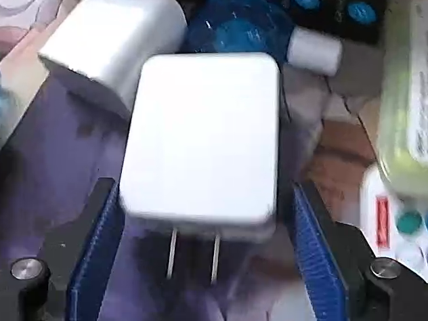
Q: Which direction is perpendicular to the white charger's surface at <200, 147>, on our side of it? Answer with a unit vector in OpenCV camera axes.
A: [-0.13, -0.41, -0.90]
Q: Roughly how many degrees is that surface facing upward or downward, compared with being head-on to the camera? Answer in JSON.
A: {"direction": "up", "degrees": 27}
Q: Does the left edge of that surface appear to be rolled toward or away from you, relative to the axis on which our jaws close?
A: Away
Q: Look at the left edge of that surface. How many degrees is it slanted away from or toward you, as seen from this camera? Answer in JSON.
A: {"direction": "away", "degrees": 10}
